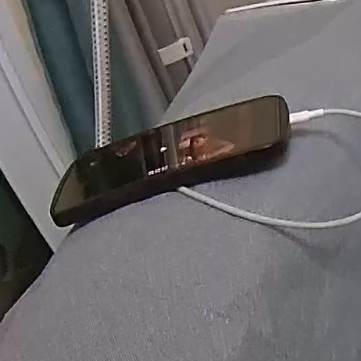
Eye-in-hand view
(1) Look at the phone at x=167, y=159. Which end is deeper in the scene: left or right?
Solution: left
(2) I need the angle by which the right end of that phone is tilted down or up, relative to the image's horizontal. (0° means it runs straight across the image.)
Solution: 18 deg up
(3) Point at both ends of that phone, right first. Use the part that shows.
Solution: x=291, y=123 and x=47, y=204
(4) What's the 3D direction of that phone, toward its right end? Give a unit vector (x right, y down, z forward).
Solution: (0.94, -0.25, -0.23)
